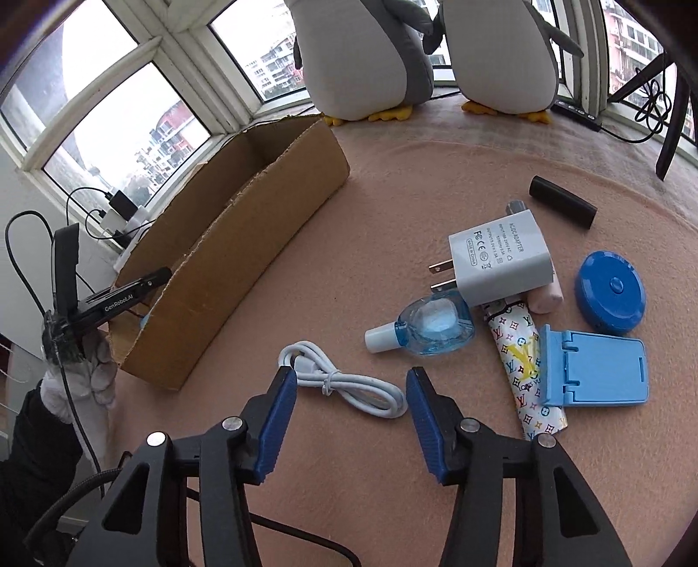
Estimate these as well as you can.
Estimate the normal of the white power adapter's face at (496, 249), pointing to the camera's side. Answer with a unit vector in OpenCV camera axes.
[-0.60, -0.47, -0.64]

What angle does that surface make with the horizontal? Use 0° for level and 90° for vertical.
16°

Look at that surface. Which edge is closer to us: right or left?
Right

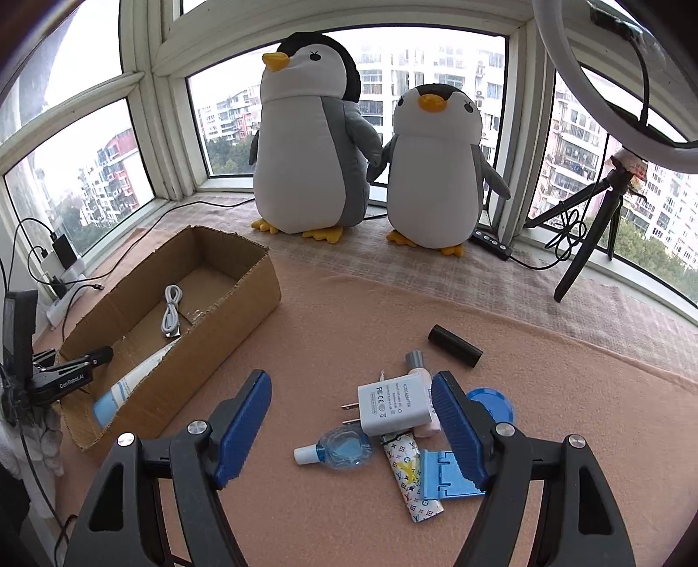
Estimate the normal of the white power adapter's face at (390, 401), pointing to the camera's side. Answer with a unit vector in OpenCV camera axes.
[-0.33, -0.70, -0.64]

